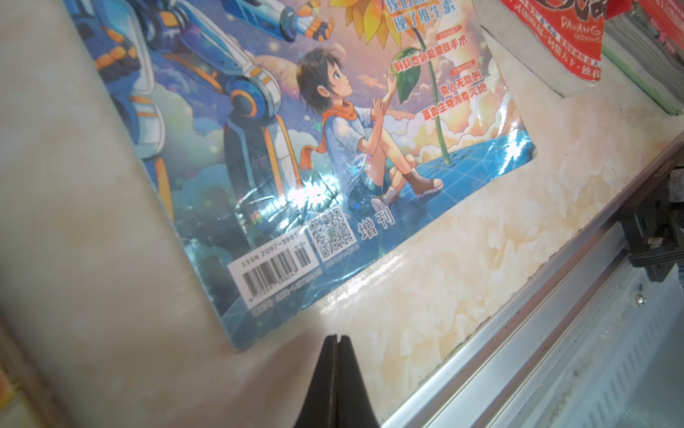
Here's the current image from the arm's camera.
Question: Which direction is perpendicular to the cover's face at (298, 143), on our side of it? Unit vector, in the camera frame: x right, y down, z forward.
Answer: (0.36, -0.03, -0.93)

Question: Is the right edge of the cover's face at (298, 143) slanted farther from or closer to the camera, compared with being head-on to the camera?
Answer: Farther from the camera

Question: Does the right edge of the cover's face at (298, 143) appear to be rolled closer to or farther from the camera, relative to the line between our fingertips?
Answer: Farther from the camera

